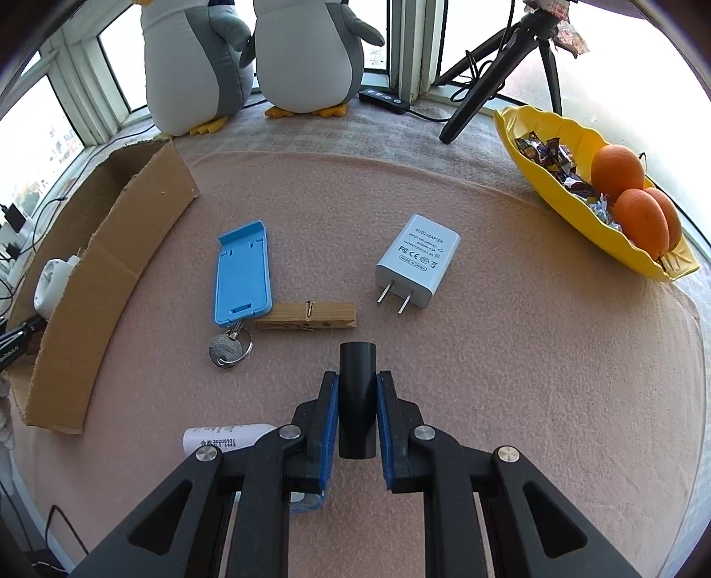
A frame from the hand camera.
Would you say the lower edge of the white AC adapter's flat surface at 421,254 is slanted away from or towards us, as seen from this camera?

Towards.

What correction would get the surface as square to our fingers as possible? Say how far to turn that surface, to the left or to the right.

Turn it 1° right.

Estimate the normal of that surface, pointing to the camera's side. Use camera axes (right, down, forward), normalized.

(-0.02, -0.47, -0.88)

